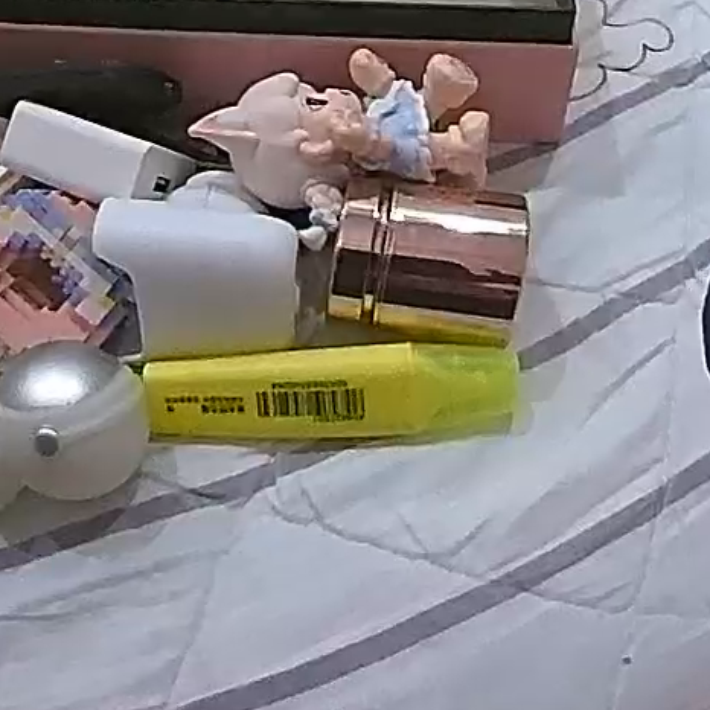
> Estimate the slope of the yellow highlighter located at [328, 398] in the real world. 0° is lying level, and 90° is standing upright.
2 degrees
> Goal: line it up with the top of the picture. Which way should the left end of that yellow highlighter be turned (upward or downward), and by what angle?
turn it up by 3 degrees
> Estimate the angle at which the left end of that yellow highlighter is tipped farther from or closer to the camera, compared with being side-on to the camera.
farther by 3 degrees
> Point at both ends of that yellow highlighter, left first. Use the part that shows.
[136, 402] and [518, 382]
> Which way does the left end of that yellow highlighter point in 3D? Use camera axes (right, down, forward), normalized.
x=-1.00, y=0.06, z=0.02
